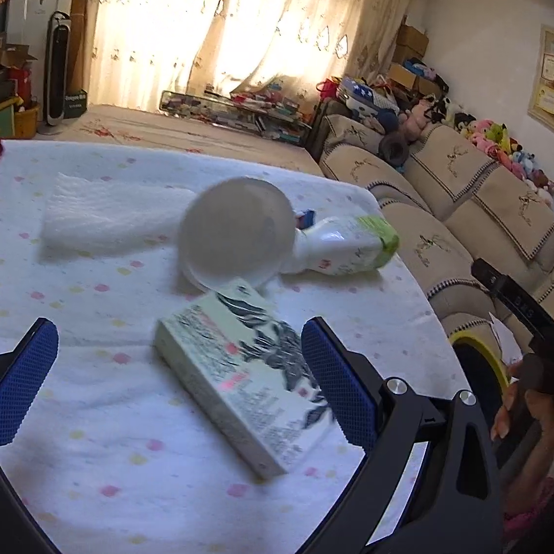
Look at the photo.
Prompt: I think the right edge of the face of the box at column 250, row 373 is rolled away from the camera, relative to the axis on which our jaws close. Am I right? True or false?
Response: true

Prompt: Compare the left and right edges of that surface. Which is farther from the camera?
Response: right

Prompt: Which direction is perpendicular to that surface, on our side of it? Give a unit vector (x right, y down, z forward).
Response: (0.40, -0.65, -0.64)

